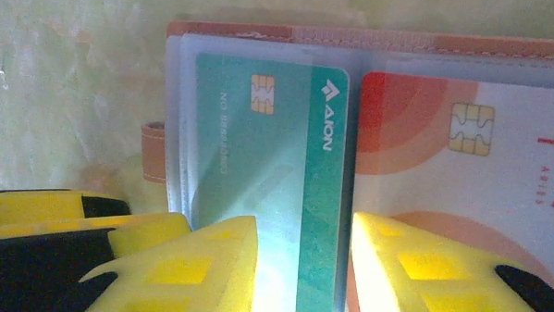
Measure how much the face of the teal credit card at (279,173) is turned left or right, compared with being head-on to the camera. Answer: 38° left.
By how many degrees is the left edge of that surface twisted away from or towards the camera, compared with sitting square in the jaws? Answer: 32° away from the camera.
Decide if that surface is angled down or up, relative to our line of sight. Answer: Down.
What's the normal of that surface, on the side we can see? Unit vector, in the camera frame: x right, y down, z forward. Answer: x=-0.59, y=0.25, z=-0.77
